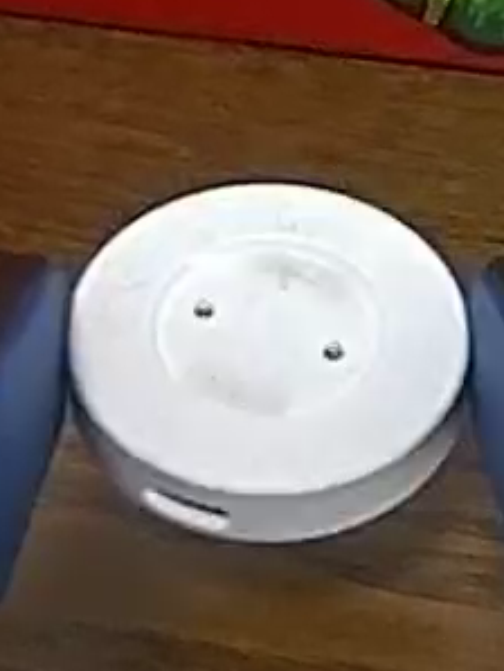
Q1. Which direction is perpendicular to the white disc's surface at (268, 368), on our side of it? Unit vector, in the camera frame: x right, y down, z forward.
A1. (-0.05, -0.63, -0.77)

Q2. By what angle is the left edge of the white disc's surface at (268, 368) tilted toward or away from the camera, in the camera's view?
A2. away from the camera by 3 deg

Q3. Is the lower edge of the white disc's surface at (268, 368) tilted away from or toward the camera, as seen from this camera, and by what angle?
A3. toward the camera by 38 deg

